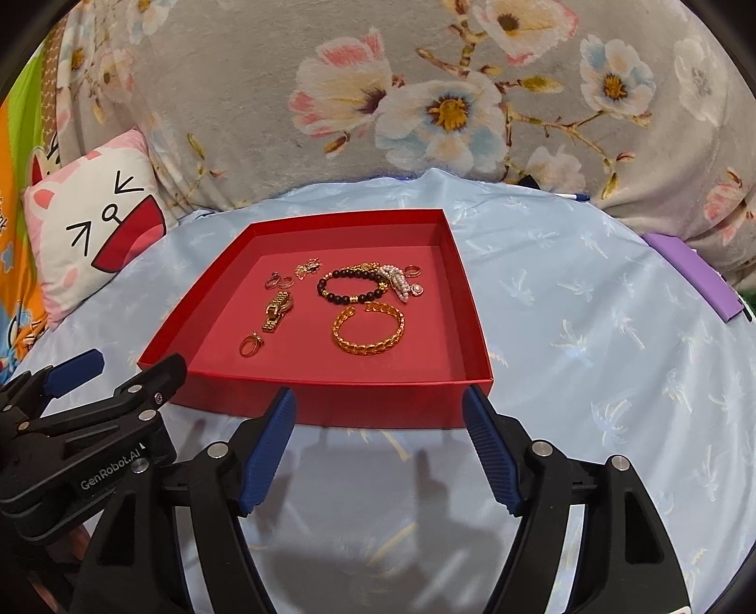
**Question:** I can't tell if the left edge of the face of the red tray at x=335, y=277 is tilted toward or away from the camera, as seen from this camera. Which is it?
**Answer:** Away

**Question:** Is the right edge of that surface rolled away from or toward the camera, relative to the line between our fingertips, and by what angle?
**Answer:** 4 deg toward

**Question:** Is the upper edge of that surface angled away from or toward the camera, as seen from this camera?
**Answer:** Away

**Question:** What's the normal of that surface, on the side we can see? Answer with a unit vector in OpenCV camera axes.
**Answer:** (-0.07, -0.76, -0.64)

